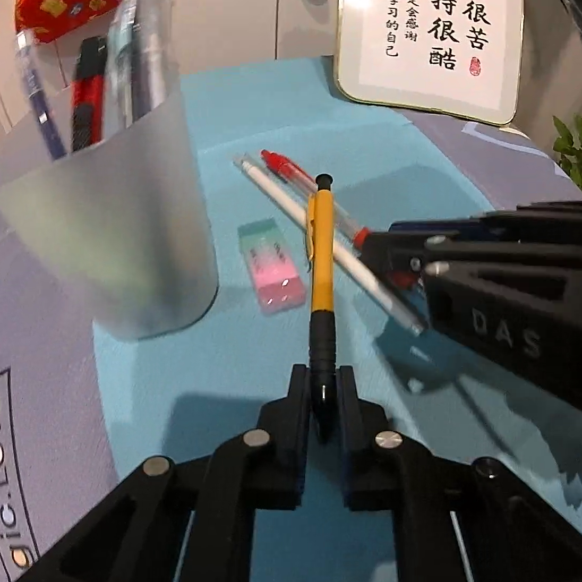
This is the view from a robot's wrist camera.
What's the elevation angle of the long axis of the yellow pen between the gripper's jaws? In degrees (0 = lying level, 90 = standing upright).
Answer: 2 degrees
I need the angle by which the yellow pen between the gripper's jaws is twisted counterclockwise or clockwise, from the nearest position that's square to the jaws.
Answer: CCW by 2 degrees
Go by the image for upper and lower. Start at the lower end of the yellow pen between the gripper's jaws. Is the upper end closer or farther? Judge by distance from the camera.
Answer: farther
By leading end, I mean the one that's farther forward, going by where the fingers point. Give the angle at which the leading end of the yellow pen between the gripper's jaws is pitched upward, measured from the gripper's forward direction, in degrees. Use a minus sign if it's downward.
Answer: 46
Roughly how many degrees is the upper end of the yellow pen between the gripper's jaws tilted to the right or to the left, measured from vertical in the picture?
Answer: left by 1 degree
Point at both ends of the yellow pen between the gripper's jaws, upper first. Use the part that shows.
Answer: 320,174 and 324,441
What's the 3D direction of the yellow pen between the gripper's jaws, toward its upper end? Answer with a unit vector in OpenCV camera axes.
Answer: (0.03, -0.87, 0.49)
